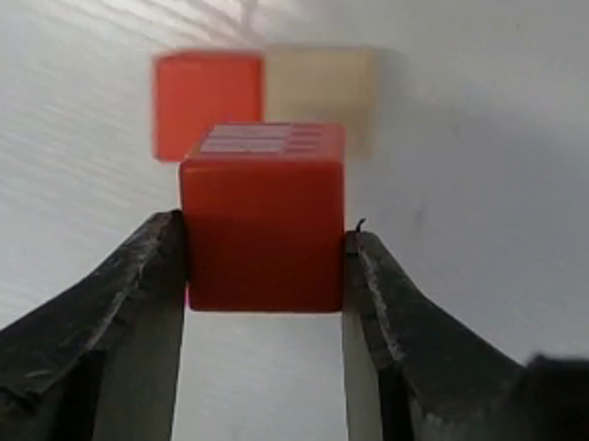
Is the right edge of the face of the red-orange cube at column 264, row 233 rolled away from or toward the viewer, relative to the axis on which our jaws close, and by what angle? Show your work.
Normal (right, down, forward): [-0.02, 0.31, -0.95]
Line between the fingertips: [1.00, 0.01, -0.01]
Result: Toward the viewer by 1 degree
